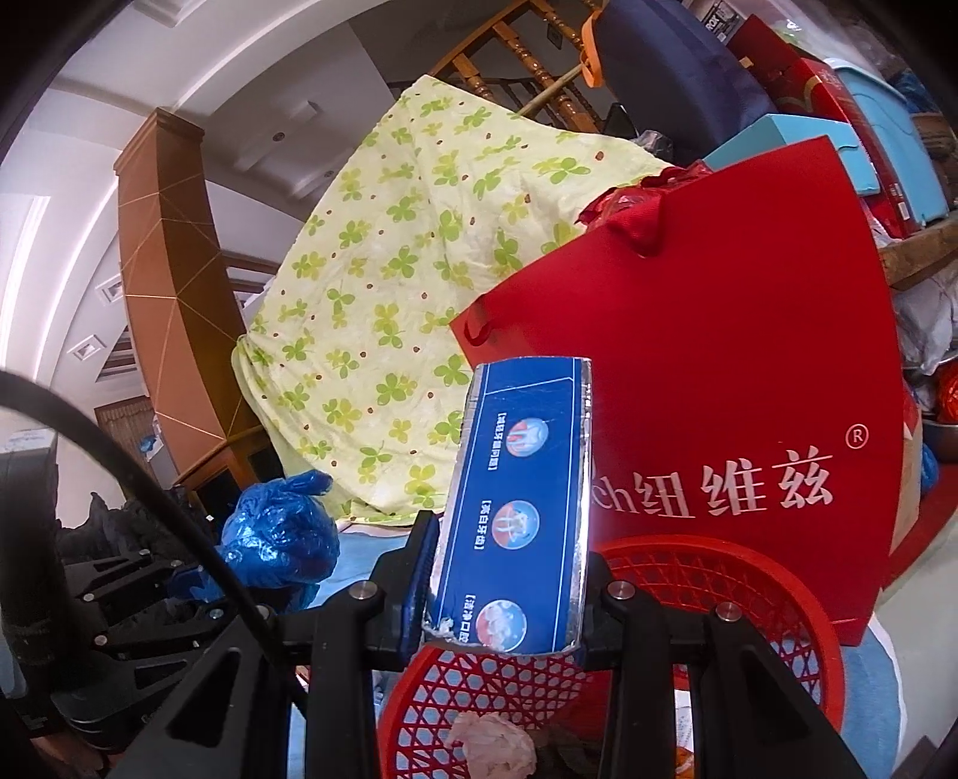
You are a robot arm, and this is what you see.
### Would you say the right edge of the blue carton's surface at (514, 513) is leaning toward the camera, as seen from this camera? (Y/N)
Y

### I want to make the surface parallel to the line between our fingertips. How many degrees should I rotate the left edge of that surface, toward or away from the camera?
turn it 14 deg toward the camera

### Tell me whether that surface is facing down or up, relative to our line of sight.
up

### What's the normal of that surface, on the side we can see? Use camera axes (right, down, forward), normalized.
[-0.26, -0.63, -0.73]

